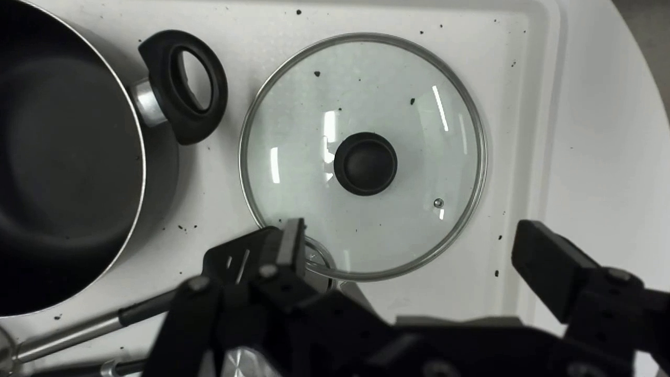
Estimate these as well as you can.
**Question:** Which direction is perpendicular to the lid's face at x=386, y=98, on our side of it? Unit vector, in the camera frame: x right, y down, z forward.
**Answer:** x=0.00, y=0.12, z=-0.99

